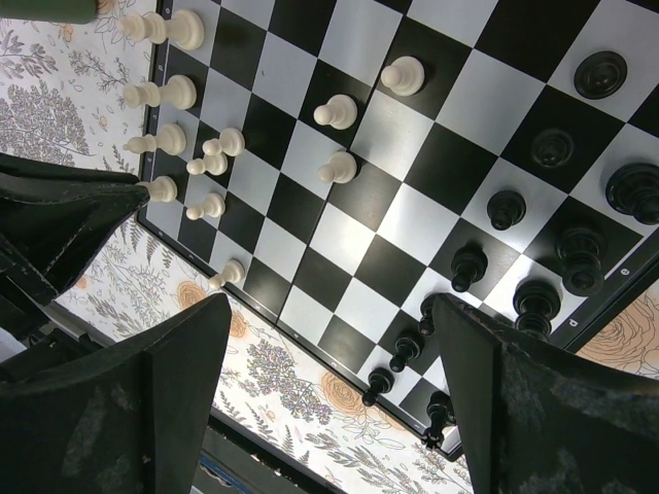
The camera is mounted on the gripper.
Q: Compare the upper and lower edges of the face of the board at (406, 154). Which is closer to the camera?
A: The upper edge.
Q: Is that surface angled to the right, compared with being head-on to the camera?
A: No.
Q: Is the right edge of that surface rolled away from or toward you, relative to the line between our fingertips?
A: Toward me.
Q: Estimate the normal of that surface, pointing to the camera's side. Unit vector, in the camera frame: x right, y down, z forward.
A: x=-0.48, y=0.36, z=-0.80
